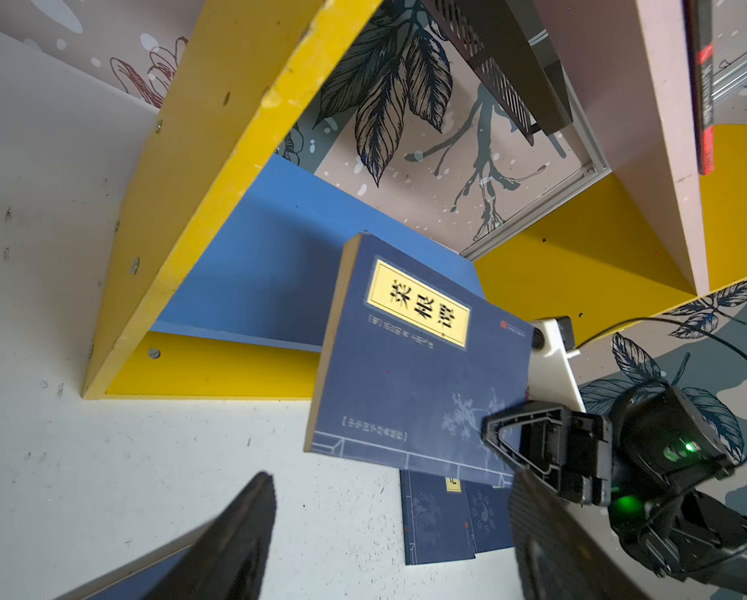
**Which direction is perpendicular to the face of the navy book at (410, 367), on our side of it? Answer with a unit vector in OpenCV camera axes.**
(0.54, -0.16, -0.83)

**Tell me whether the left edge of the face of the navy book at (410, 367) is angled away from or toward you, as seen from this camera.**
toward me

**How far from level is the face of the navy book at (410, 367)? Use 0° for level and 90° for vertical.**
22°

